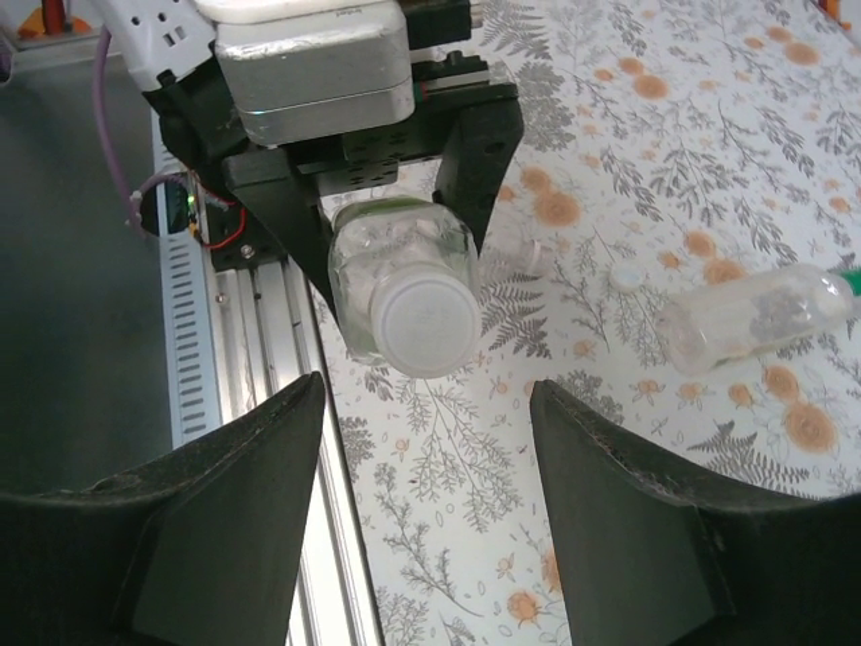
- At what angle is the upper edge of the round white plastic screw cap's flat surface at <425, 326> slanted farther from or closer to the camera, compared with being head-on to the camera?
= 13 degrees closer
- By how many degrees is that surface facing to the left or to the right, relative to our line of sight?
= 9 degrees right
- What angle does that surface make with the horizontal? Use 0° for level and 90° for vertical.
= 40 degrees
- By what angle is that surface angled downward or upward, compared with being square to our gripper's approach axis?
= 38 degrees up
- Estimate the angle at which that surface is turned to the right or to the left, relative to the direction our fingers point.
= 12 degrees right
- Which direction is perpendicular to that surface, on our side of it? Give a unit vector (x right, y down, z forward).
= (0.16, 0.21, -0.96)
